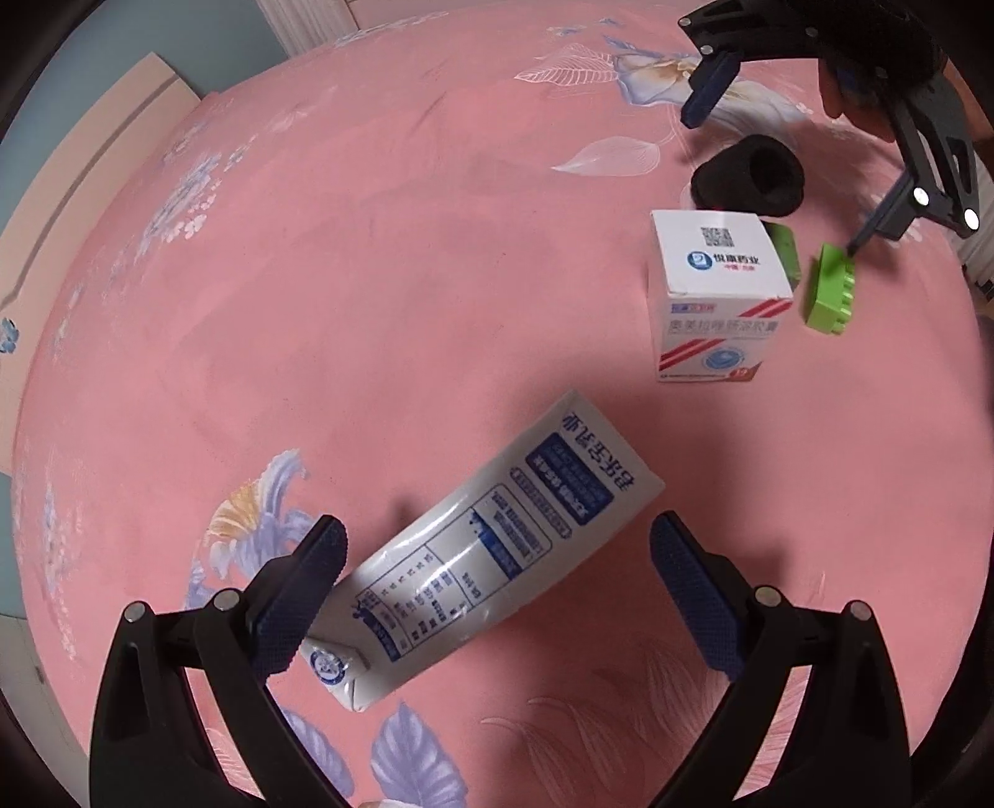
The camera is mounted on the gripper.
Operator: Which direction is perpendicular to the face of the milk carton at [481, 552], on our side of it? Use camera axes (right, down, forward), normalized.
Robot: (-0.16, -0.31, -0.94)
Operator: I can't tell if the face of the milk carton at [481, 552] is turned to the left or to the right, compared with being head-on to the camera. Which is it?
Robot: left
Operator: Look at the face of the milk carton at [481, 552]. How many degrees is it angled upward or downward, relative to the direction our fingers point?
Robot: up by 32 degrees
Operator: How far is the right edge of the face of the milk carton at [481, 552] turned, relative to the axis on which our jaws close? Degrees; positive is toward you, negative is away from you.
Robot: 10
